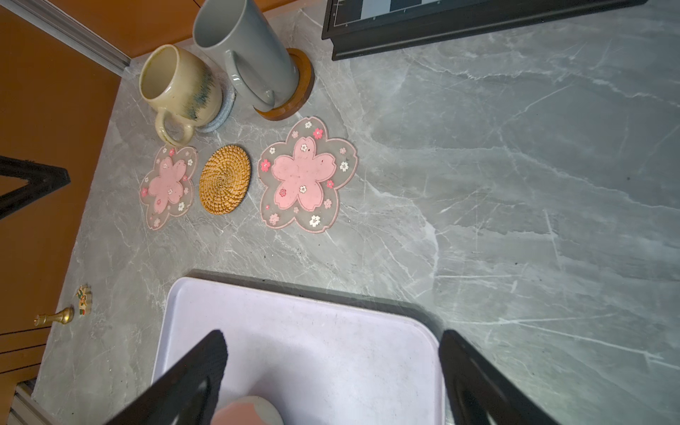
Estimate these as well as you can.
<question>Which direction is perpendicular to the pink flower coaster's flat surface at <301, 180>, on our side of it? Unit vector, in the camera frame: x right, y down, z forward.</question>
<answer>[-0.35, -0.19, -0.92]</answer>
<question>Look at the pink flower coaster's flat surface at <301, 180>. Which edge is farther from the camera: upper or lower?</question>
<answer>The upper edge</answer>
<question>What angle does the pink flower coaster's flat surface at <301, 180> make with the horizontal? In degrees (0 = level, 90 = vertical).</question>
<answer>1 deg</answer>
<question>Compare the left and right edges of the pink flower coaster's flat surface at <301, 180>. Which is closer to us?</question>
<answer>The right edge</answer>
